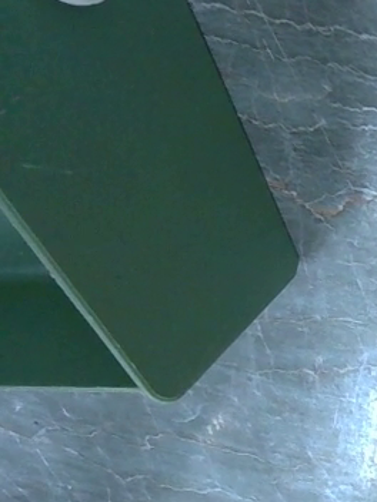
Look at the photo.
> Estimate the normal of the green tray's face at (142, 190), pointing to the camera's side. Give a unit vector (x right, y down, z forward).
x=0.73, y=-0.08, z=-0.68
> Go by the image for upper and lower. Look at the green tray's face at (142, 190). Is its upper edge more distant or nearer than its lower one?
More distant
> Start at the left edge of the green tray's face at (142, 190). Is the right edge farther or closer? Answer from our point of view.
Farther
